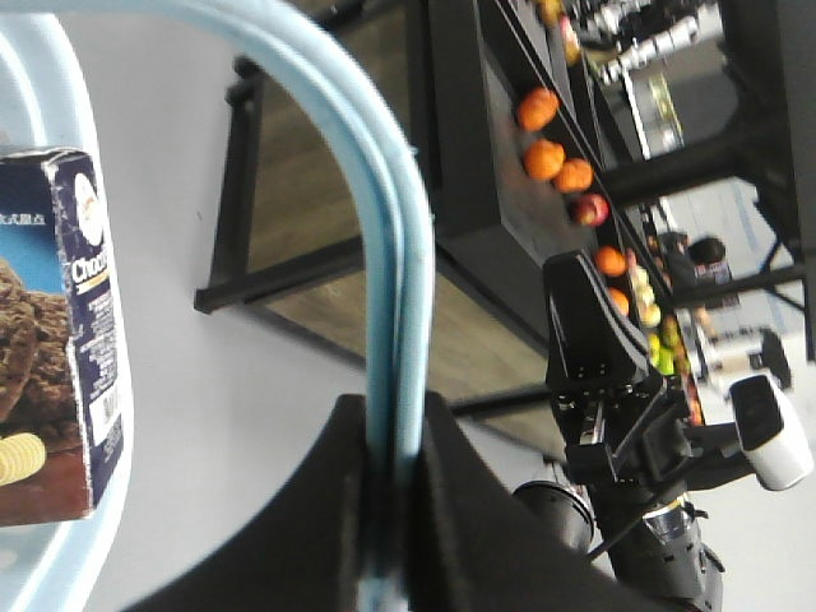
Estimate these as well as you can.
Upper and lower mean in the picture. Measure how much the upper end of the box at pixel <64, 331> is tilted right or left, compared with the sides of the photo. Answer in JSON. {"direction": "left", "degrees": 2}
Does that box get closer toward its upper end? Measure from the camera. Yes.
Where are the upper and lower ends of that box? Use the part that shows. <57, 148> and <70, 519>
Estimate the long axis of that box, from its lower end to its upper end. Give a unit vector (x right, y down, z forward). (0.07, -0.97, -0.23)
